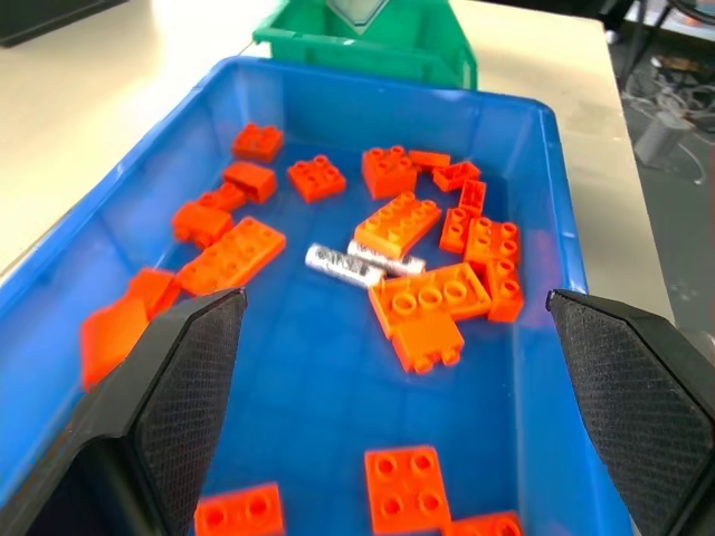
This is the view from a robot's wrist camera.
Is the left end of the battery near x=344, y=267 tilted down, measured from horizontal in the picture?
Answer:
No
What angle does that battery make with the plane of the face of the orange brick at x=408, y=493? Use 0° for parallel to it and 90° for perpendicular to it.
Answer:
3°
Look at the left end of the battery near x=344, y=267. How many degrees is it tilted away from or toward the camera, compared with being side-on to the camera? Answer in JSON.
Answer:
{"direction": "away", "degrees": 15}
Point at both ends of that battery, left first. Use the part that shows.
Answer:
x=307, y=253 and x=382, y=282
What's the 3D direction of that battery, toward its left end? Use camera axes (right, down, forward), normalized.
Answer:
x=-0.91, y=-0.35, z=0.24
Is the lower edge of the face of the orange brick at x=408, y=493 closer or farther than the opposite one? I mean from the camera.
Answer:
Closer
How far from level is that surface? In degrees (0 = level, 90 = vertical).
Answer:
5°
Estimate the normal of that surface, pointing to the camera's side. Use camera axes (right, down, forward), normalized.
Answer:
x=-0.01, y=-0.65, z=-0.76
